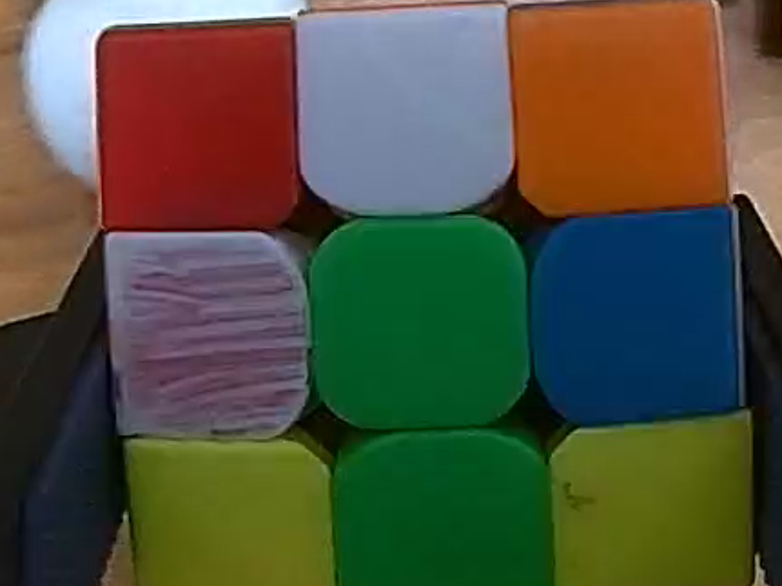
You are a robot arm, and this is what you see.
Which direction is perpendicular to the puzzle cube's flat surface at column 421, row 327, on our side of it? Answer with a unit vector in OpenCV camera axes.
[-0.05, 0.15, -0.99]
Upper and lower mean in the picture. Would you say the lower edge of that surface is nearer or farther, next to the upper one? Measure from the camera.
Farther.
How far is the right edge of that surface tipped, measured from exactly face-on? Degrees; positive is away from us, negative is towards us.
-1
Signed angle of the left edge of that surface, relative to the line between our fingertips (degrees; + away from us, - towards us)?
2
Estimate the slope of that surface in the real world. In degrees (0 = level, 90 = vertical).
5 degrees.
